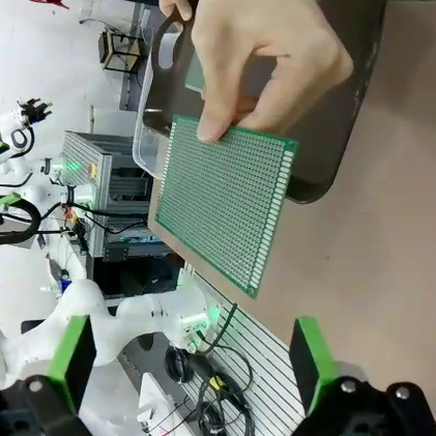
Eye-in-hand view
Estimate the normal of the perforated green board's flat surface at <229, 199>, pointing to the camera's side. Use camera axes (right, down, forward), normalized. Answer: x=-0.73, y=0.00, z=-0.68
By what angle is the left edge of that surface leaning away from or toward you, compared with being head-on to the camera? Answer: away from me by 46°
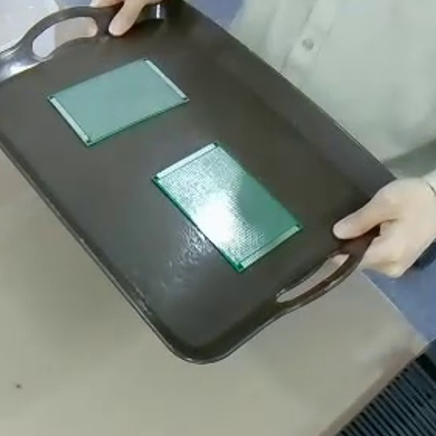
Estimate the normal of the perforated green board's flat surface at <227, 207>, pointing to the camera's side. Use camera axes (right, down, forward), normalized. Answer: x=0.17, y=-0.56, z=-0.81
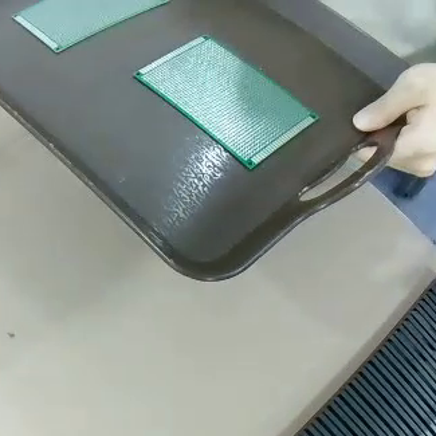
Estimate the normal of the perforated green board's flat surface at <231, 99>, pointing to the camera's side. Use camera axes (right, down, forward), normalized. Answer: x=0.12, y=-0.49, z=-0.86
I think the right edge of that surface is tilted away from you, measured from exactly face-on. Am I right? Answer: yes
